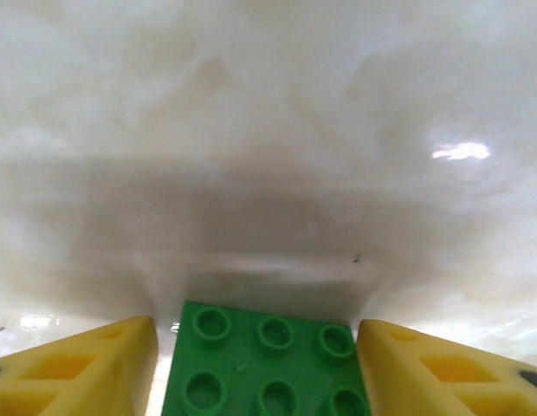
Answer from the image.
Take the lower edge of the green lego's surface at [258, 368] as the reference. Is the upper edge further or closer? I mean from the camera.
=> Further.
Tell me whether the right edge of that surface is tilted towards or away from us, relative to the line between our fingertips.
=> Away from us.
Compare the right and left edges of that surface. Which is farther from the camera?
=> The right edge.
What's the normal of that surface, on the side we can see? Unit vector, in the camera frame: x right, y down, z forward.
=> [0.23, -0.73, -0.64]
